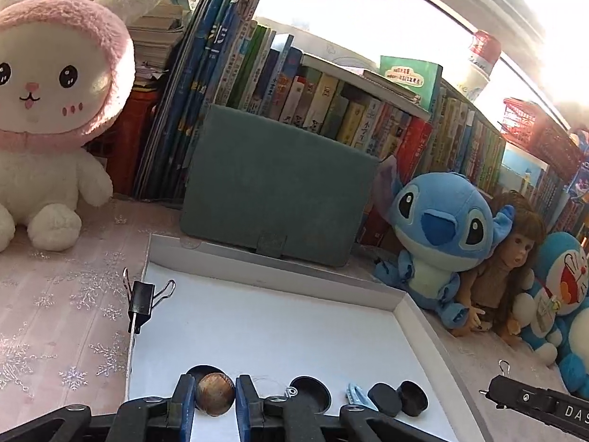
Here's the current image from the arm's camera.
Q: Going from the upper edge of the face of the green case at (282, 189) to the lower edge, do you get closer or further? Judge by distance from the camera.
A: further
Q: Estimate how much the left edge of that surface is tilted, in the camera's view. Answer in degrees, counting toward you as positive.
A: 17
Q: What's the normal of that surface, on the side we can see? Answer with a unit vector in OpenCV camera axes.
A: (0.32, 0.23, -0.92)
